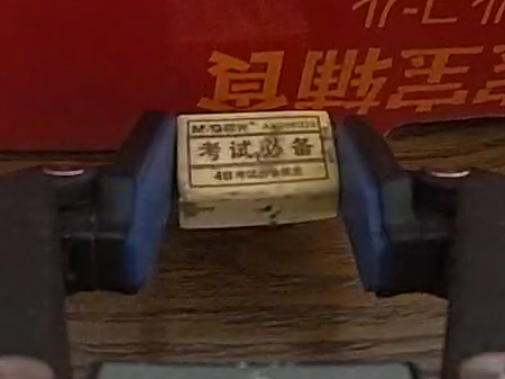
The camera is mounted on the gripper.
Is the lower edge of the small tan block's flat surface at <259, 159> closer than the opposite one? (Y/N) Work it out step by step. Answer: Normal (right, down, forward): [0.02, -0.51, -0.86]
Result: Y
